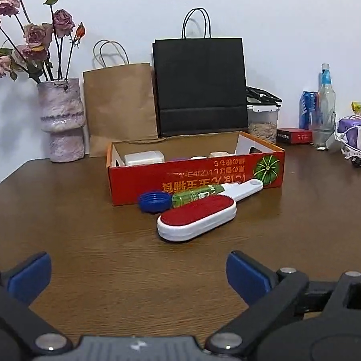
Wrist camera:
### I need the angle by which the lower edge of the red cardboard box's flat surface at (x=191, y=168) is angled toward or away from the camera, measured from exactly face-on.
18° away.

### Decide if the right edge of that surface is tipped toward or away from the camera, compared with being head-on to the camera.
Away.

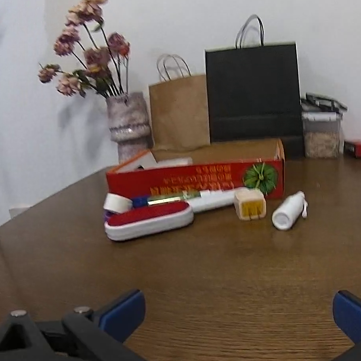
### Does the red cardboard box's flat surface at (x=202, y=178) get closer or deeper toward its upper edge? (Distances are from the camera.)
Closer.

